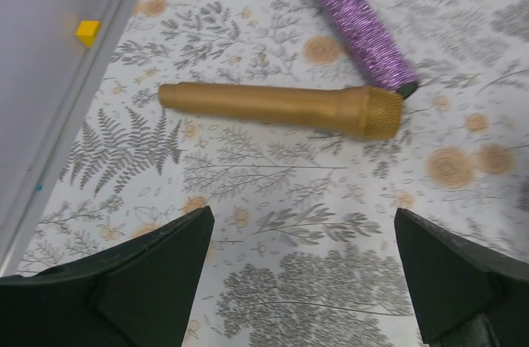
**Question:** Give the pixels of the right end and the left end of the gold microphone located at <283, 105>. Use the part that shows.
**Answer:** <401, 118> and <158, 93>

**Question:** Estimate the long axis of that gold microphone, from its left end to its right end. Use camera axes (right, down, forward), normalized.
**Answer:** x=0.91, y=0.15, z=-0.39

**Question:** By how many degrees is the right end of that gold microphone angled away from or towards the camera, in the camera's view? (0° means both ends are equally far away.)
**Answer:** towards by 25°

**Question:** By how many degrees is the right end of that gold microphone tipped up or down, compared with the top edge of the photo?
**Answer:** down by 6°

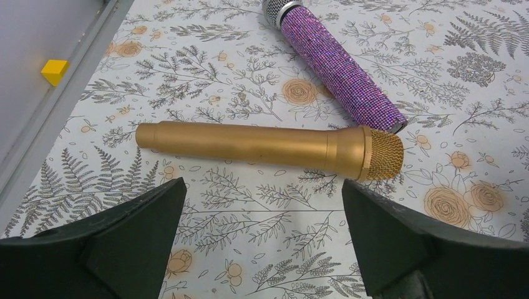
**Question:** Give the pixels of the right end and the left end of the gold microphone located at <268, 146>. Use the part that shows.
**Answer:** <403, 159> and <135, 133>

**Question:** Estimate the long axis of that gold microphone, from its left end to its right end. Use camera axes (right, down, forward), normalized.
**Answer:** x=0.98, y=0.10, z=-0.19

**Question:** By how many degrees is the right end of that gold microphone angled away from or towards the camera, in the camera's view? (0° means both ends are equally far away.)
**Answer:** towards by 12°

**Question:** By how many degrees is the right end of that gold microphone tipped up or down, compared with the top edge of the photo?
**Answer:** down by 6°

